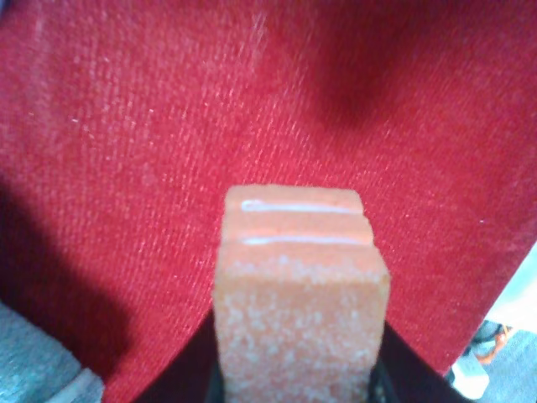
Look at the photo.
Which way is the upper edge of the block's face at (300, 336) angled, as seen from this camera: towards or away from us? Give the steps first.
Normal (right, down, forward): [0.02, 0.42, -0.91]
Result: towards
